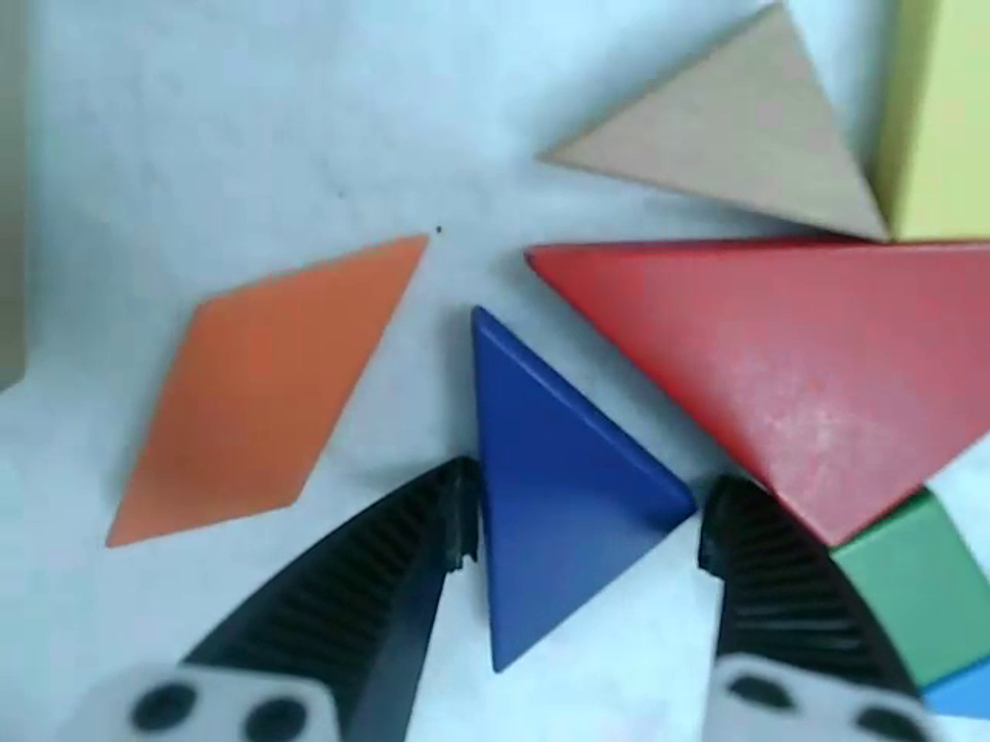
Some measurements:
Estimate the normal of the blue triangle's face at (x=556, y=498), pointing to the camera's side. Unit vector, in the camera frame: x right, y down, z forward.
[0.01, 0.41, -0.91]
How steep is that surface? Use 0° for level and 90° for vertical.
1 degree
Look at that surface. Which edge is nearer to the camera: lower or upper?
The upper edge
